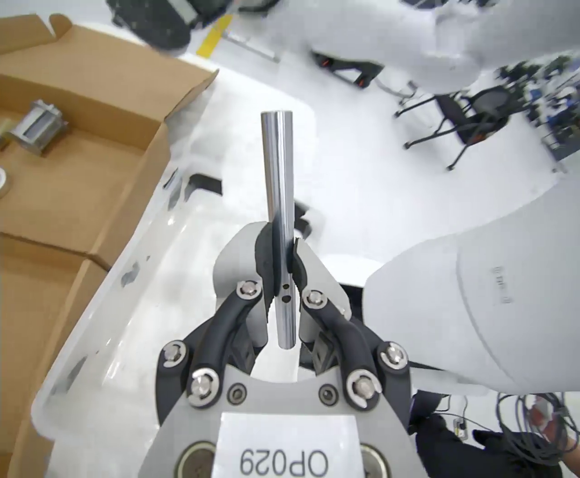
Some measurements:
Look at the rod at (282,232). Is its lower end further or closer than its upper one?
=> Further.
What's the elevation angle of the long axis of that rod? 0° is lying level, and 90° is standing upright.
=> 41°.
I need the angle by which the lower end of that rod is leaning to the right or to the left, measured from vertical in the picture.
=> Right by 3°.
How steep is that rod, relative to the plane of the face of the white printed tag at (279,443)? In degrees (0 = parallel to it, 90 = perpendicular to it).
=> 74°.
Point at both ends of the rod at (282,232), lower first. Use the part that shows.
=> (287,349) and (276,111)
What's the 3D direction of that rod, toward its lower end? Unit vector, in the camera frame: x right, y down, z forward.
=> [0.03, 0.94, 0.33]
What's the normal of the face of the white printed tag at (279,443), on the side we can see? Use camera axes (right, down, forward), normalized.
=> [0.02, -0.81, -0.58]
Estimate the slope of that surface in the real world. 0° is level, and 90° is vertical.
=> 35°.
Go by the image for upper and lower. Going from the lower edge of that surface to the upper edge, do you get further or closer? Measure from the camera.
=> Further.
